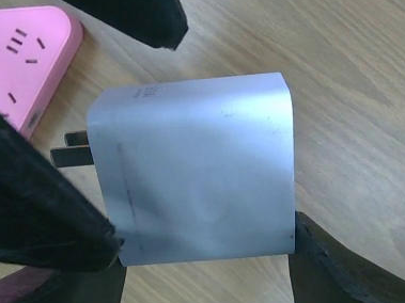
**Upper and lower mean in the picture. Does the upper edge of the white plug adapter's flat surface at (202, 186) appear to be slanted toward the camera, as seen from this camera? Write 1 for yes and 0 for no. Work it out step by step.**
Normal (right, down, forward): [-0.07, 0.38, -0.92]
Result: 1

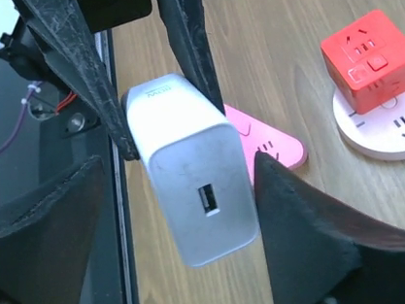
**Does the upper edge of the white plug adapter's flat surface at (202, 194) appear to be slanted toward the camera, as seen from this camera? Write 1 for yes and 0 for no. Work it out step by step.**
Normal (right, down, forward): [0.30, 0.39, -0.87]
Result: 1

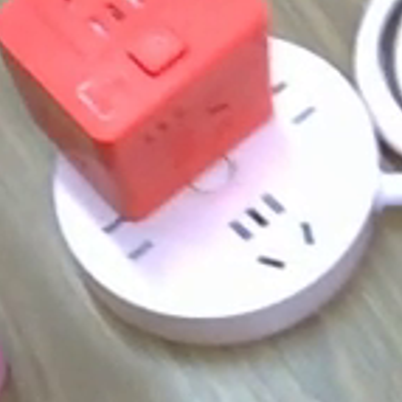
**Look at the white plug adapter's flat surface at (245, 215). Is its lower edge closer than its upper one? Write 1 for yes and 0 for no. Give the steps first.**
Normal (right, down, forward): [-0.09, -0.40, -0.91]
Result: 1

